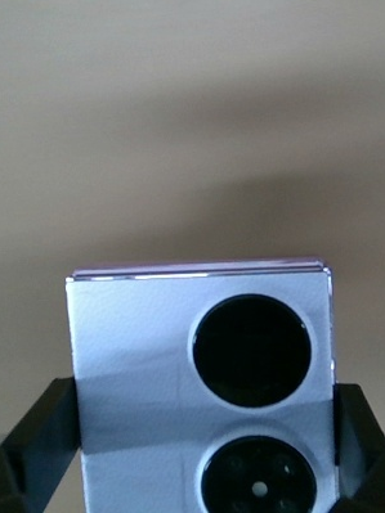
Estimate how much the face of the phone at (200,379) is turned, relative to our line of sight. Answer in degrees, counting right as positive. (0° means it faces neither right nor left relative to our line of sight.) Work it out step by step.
Normal (right, down, forward): x=-0.14, y=0.19, z=-0.97
Result: -7
